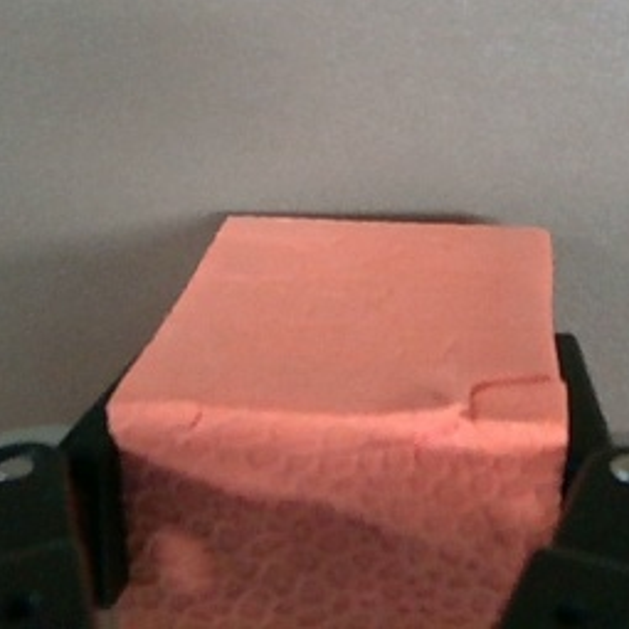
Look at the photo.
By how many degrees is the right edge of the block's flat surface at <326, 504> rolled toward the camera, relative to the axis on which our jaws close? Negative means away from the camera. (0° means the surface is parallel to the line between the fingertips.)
4

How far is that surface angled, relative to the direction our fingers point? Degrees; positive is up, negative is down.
-8

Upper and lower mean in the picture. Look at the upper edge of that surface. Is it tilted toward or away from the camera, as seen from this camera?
toward

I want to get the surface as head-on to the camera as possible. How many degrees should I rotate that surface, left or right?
turn it right by 11°

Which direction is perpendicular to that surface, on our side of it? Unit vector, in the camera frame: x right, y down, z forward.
[-0.16, 0.47, -0.87]

